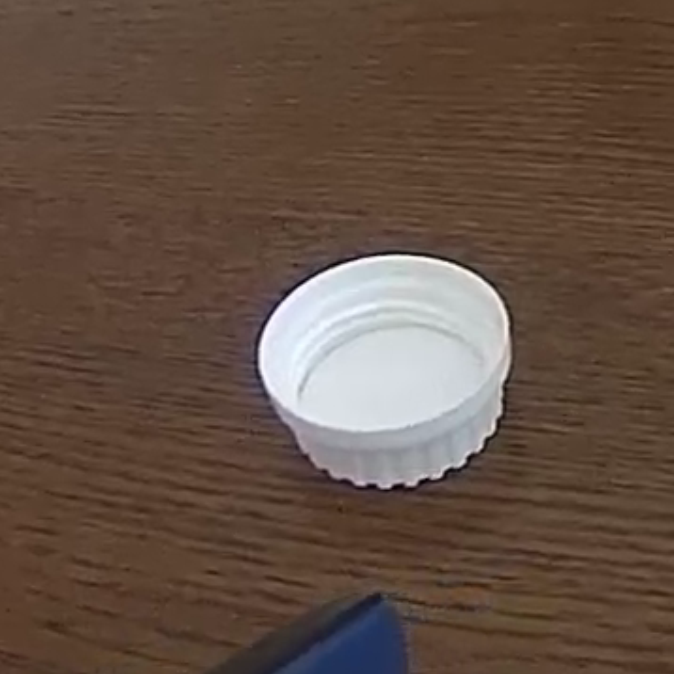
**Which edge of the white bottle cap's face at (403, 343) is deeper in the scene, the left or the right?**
Left

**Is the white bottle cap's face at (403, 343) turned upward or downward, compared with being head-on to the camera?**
Up

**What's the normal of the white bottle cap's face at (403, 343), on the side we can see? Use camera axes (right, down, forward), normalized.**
[-0.20, -0.65, -0.73]

